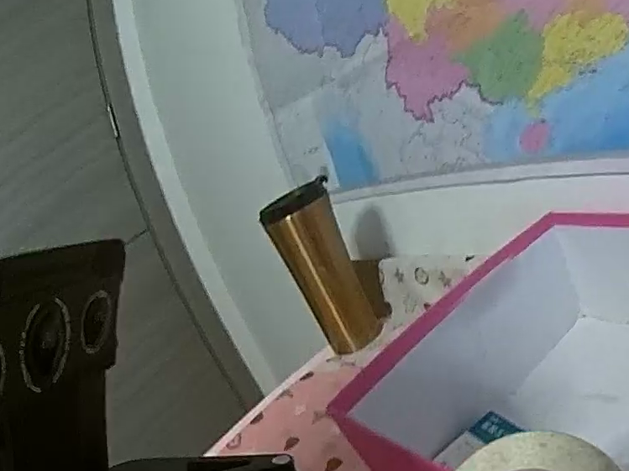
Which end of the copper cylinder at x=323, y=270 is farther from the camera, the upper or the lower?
Lower.

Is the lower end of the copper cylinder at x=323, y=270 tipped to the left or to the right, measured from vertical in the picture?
Right.

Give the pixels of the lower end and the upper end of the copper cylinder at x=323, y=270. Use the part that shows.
x=362, y=347 and x=287, y=192

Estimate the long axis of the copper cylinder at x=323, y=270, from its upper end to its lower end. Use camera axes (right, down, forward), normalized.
(0.44, 0.87, 0.24)

